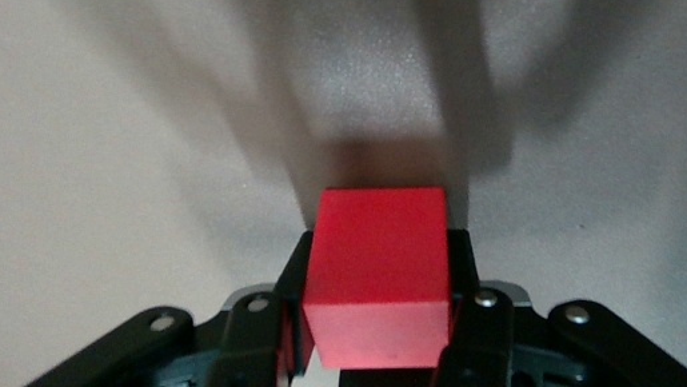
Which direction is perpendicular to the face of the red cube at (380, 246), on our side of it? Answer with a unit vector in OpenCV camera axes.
[-0.13, -0.65, -0.75]
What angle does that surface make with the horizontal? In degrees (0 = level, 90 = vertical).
88 degrees
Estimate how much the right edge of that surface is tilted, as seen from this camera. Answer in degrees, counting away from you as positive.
-6
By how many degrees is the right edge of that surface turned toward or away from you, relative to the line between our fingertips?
2 degrees toward me
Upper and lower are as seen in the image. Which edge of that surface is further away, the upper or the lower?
The upper edge
